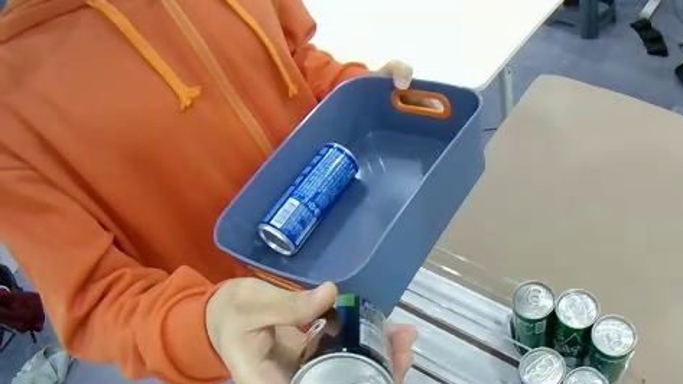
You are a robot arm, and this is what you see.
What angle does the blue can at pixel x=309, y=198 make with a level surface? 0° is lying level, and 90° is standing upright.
2 degrees
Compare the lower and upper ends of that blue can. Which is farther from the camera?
Upper
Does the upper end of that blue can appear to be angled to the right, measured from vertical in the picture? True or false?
True
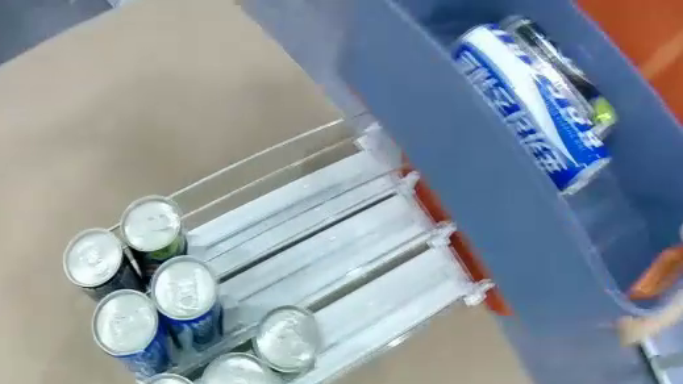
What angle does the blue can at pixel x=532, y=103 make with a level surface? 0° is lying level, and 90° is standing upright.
2 degrees
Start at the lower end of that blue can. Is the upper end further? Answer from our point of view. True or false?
True
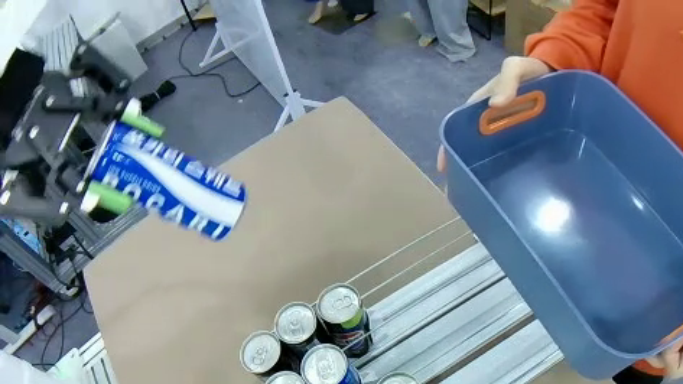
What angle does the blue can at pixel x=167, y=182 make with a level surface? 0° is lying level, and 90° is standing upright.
58 degrees
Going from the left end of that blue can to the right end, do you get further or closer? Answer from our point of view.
Further
